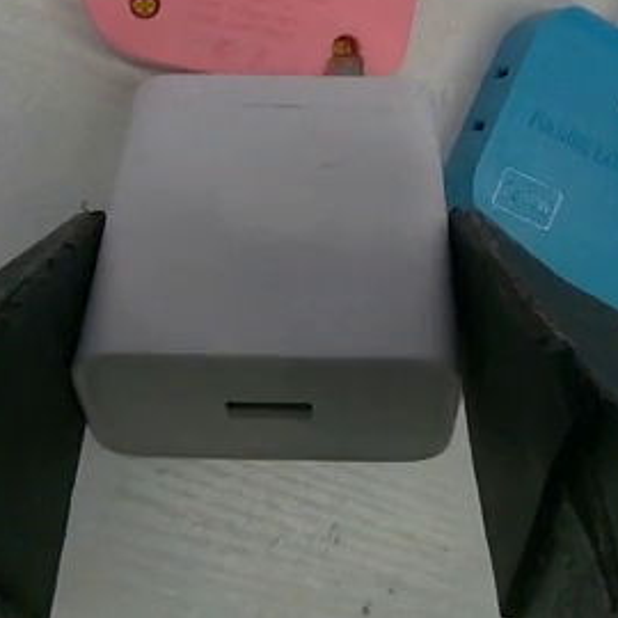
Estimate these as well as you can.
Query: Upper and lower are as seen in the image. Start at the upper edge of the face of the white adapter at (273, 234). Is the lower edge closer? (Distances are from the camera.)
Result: Yes
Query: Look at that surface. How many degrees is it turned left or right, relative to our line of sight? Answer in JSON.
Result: {"direction": "left", "degrees": 2}
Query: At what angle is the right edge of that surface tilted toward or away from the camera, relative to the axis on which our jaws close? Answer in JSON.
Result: {"direction": "none", "degrees": 0}
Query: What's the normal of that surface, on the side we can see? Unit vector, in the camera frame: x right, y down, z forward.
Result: (0.00, -0.46, -0.89)
